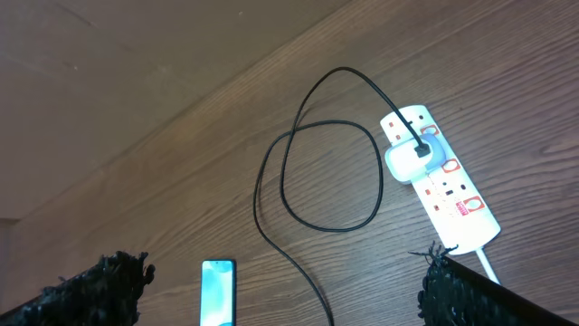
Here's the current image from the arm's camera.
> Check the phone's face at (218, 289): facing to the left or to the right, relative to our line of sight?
To the left.
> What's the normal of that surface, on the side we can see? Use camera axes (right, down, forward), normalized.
[-0.47, -0.22, -0.86]
